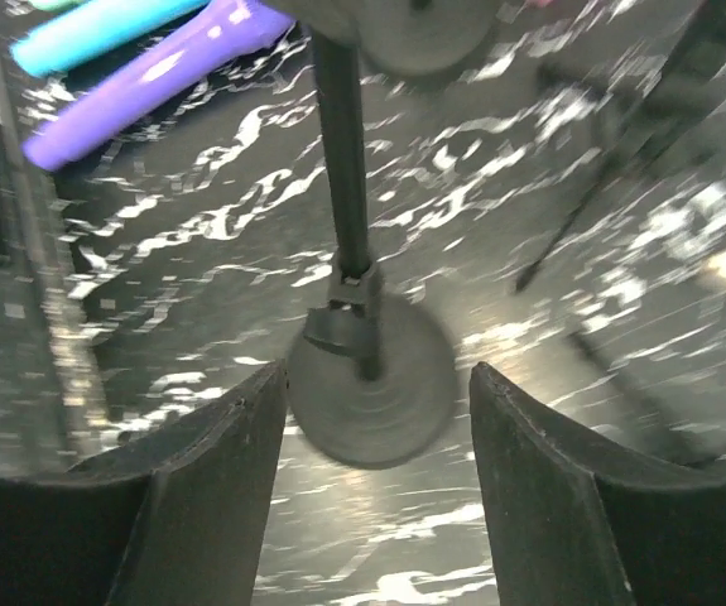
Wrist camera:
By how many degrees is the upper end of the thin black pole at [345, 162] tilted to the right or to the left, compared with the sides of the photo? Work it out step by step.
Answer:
Ends: upper [334, 32]; lower [356, 278]
Result: 5° left.
